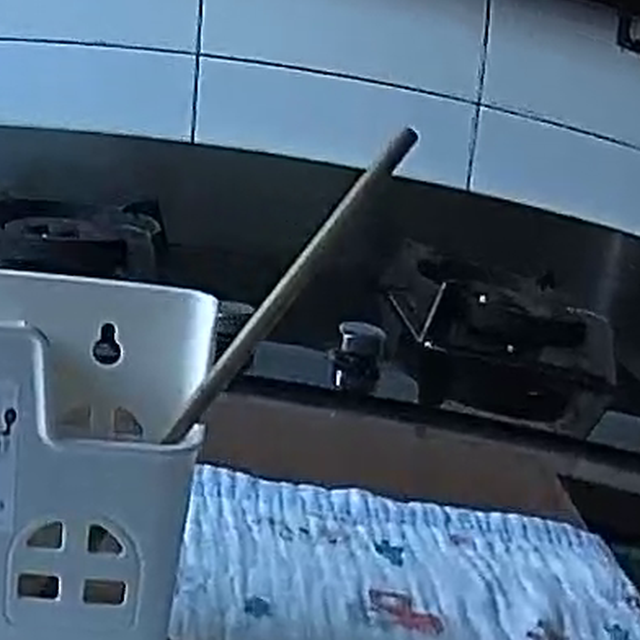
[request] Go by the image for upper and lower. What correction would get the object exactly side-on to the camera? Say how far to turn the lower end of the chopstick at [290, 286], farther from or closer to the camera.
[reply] Turn it farther from the camera by 6°
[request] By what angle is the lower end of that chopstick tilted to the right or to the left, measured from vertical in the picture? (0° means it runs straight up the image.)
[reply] Left by 38°
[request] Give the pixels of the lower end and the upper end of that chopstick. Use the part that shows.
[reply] [166, 444] and [411, 128]
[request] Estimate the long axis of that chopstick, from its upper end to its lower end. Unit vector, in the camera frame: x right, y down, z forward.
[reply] x=-0.62, y=0.78, z=-0.09
